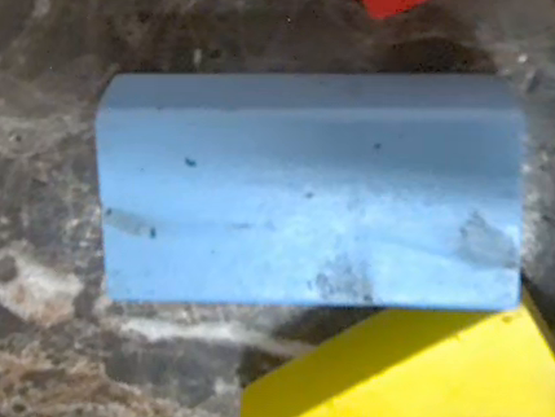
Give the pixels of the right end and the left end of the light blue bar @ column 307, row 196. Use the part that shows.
column 529, row 204 and column 94, row 188
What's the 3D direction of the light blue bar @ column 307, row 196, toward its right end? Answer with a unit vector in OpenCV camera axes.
[1.00, 0.03, -0.03]
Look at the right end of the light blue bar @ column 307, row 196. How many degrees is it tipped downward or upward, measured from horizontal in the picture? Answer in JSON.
{"direction": "down", "degrees": 2}
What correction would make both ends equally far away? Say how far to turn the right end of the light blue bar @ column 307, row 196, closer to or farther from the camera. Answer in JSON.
{"turn": "none", "degrees": 0}
